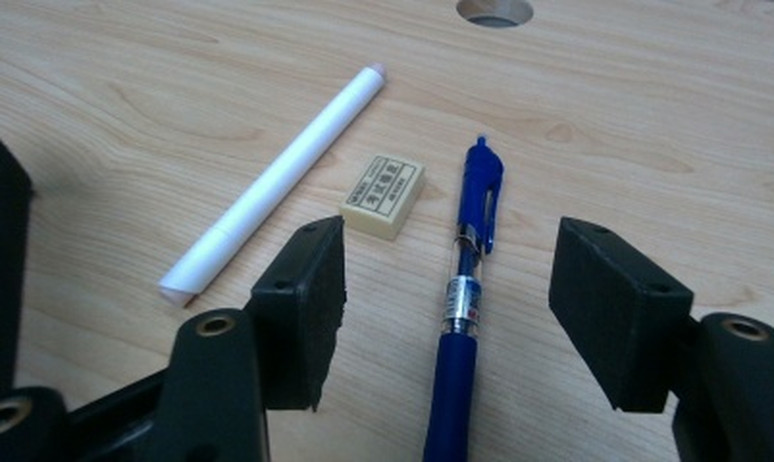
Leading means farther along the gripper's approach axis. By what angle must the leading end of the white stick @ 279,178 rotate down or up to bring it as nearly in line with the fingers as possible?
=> turn it down by 35 degrees
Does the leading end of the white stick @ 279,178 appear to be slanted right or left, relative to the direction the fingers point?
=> right
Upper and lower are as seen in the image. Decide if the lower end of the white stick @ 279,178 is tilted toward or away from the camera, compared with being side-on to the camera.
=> toward
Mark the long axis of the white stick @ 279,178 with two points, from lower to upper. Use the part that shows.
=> 169,298 and 382,67
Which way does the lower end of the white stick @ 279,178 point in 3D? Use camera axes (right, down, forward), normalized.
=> x=-0.46, y=0.72, z=-0.52
